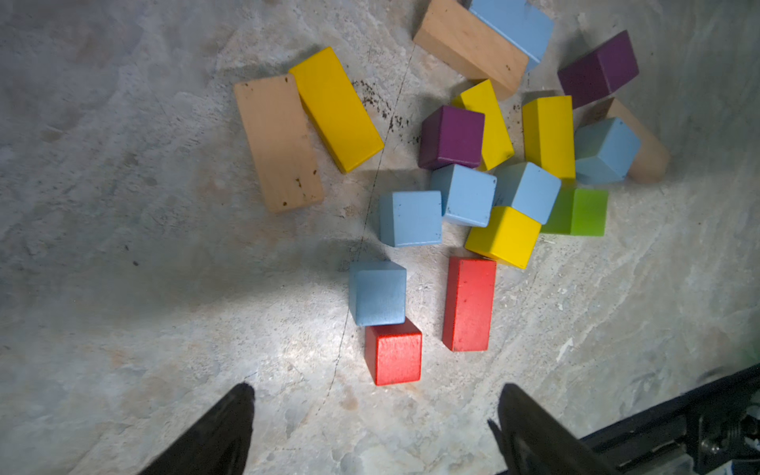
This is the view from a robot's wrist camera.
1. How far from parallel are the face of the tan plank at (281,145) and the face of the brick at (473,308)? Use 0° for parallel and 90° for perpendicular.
0°
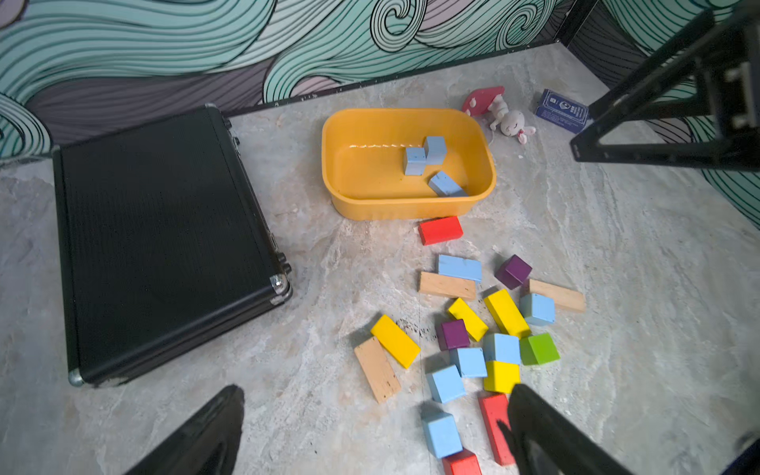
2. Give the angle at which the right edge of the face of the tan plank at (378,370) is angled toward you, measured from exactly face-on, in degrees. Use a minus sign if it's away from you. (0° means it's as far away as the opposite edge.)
-4
